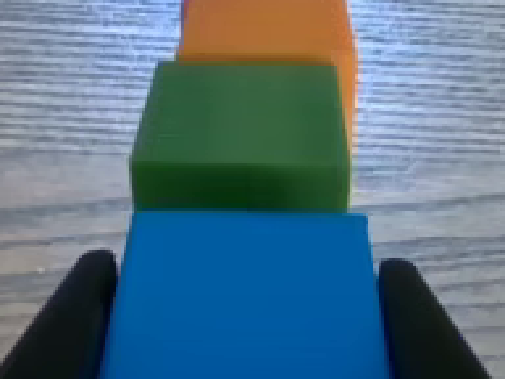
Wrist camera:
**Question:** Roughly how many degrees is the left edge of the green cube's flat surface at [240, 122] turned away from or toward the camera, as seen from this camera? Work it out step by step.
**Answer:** Normal (right, down, forward): [-0.02, -0.75, -0.66]
Result: Away from the camera by 2°.

